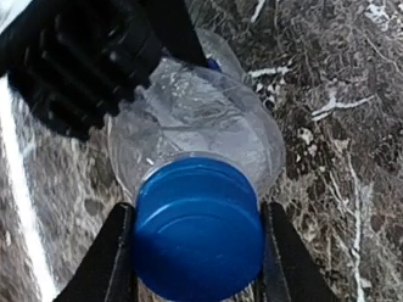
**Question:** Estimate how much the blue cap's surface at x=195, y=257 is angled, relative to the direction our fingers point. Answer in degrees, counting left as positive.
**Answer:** -4

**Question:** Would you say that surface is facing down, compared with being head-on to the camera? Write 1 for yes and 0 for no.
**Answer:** 1

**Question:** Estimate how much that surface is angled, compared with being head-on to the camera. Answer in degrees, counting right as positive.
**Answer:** 3

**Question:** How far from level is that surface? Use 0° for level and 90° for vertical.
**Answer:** 29°

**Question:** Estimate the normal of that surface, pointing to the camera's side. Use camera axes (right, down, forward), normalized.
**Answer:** (0.06, 0.38, -0.92)

